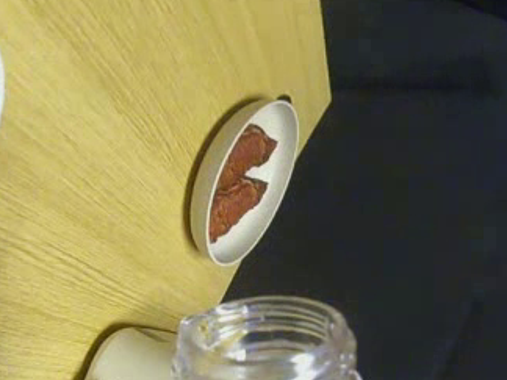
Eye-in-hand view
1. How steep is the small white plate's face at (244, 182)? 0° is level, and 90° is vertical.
3 degrees
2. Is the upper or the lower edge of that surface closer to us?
upper
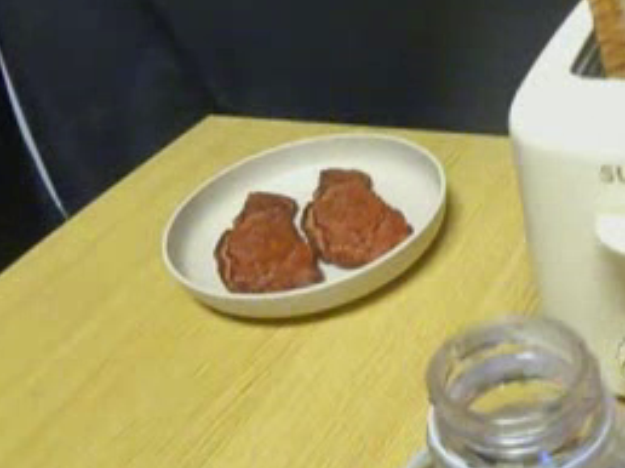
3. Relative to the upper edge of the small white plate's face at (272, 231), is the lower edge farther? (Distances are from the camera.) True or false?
false
